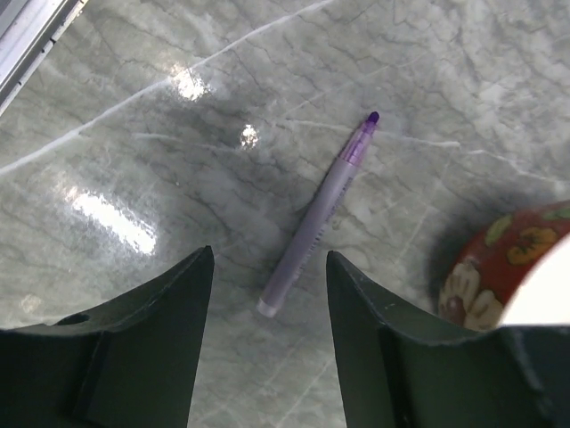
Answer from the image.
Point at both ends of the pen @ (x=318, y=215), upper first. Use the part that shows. (x=375, y=111) and (x=263, y=315)
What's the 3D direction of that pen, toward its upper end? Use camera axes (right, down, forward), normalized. x=0.47, y=-0.87, z=-0.12
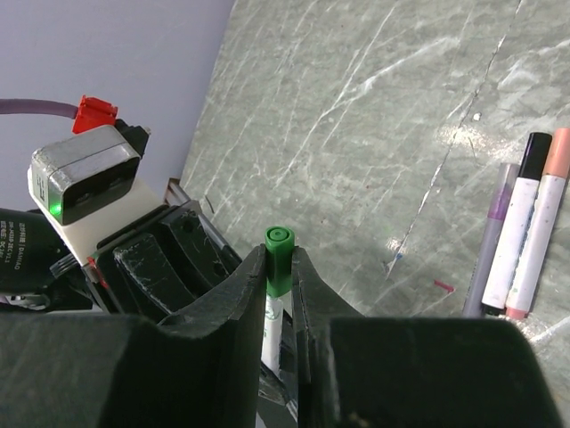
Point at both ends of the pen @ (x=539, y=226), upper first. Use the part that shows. (x=563, y=128) and (x=517, y=319)
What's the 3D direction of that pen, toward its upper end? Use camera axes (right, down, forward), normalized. x=0.20, y=-0.98, z=-0.06
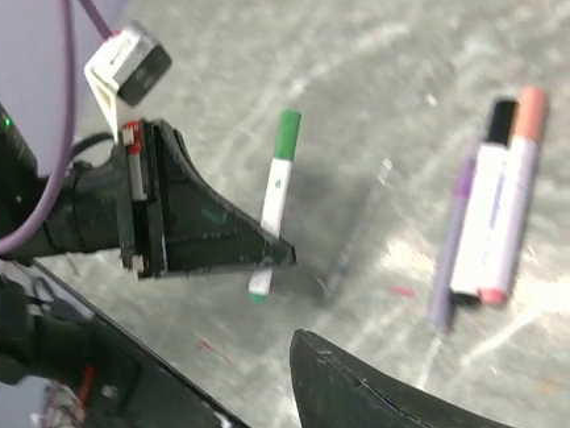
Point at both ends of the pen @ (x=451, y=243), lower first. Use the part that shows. (x=434, y=330) and (x=469, y=153)
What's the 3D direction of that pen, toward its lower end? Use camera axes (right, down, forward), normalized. x=-0.20, y=0.94, z=-0.27
